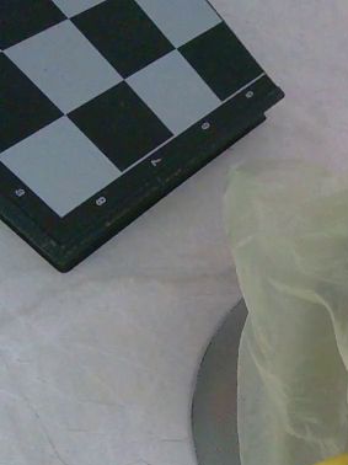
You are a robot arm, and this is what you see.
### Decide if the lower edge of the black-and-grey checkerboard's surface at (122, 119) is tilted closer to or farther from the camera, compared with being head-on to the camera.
closer

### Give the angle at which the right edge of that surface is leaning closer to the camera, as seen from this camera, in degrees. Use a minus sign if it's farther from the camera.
-6

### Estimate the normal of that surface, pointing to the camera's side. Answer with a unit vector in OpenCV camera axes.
(0.15, -0.20, -0.97)

